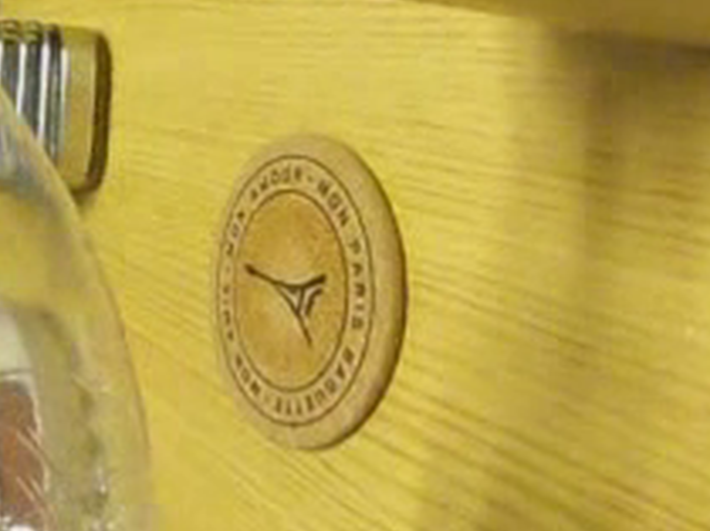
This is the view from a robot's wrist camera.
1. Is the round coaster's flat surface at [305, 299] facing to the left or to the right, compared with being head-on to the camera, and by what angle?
To the left by 54 deg.
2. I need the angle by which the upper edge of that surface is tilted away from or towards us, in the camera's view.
Away from us by 6 deg.
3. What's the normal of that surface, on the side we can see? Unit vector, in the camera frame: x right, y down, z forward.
x=-0.78, y=-0.08, z=-0.62
